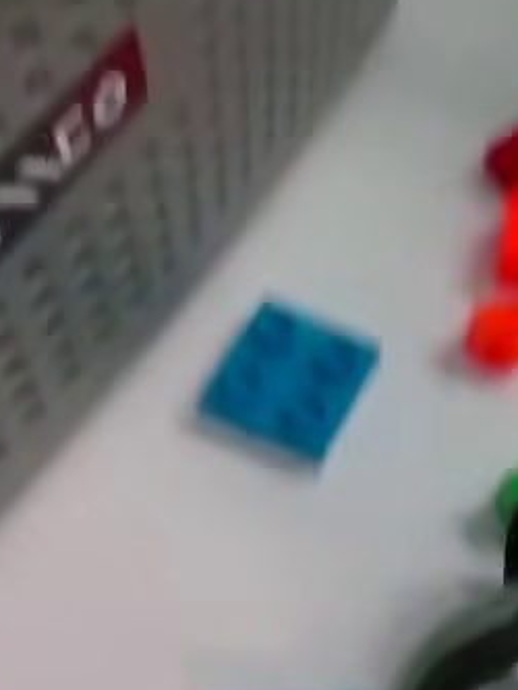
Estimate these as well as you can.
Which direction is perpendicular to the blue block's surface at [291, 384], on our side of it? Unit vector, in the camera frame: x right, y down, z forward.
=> [-0.04, -0.43, -0.90]
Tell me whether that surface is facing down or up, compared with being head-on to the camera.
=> up
